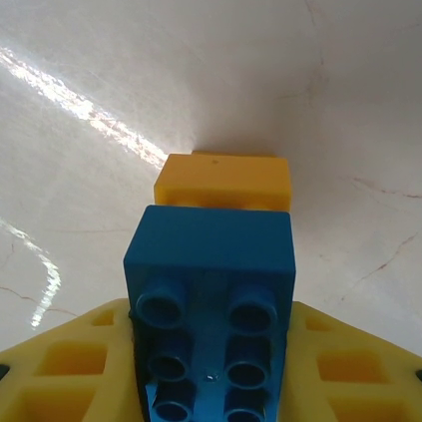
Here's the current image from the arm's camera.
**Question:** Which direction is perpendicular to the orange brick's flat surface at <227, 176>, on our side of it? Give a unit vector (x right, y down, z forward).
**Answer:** x=0.05, y=-0.83, z=-0.56

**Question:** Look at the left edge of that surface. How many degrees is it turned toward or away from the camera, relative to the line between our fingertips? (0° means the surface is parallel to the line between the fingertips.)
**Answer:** toward the camera by 2 degrees

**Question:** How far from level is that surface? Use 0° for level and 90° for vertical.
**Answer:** 89 degrees

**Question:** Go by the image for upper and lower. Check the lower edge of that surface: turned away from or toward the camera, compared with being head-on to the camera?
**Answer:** toward the camera

